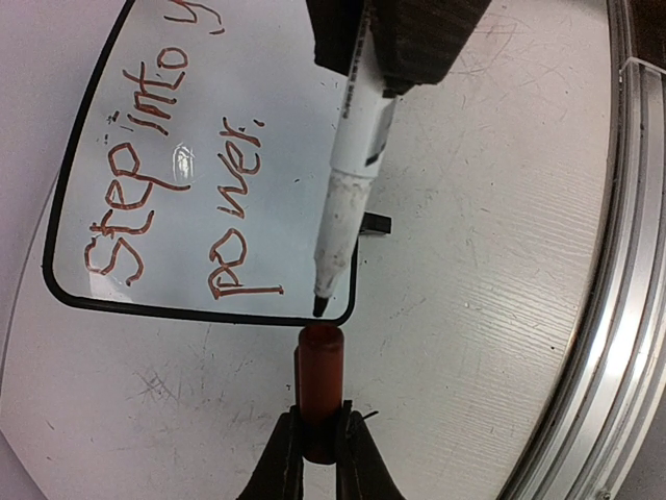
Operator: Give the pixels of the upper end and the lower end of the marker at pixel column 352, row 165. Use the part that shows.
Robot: column 382, row 12 and column 320, row 318
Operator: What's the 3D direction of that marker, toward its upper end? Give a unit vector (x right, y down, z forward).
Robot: [0.18, -0.88, -0.45]
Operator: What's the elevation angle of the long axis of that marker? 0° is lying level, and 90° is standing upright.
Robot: 34 degrees
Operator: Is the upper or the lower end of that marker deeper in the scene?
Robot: Lower
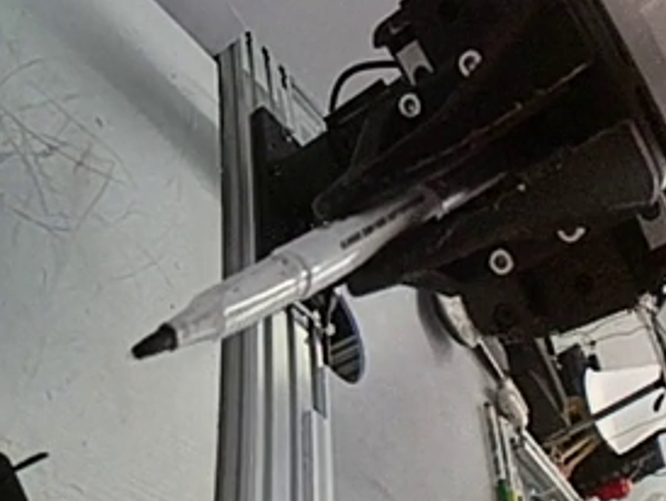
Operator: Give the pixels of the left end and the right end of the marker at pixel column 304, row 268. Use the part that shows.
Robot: column 132, row 353 and column 471, row 173
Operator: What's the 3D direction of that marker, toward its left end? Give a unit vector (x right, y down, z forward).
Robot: [-0.64, 0.33, -0.69]
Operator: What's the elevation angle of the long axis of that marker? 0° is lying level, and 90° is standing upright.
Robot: 27 degrees
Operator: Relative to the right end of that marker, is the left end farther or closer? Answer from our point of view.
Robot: Closer
